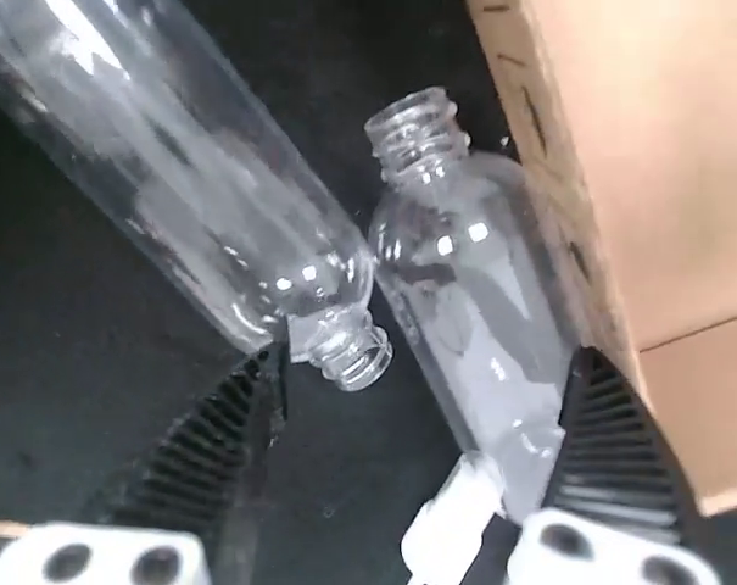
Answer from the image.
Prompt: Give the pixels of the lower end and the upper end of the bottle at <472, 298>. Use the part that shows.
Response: <542, 516> and <408, 96>

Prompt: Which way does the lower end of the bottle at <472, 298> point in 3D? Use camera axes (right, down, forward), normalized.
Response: (0.34, 0.88, 0.34)

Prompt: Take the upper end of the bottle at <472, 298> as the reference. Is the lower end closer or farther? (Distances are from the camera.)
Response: farther

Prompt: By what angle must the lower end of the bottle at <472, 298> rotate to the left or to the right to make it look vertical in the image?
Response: turn it 18 degrees to the left

